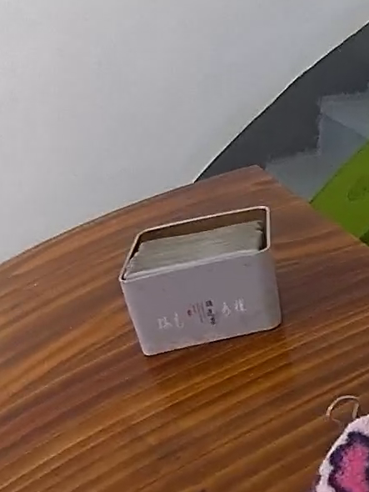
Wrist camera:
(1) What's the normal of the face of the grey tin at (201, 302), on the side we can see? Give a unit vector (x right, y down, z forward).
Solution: (-0.13, 0.39, -0.91)
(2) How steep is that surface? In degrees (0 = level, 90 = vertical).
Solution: 87°.
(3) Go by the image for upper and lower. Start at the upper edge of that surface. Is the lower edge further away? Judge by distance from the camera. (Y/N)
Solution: Y
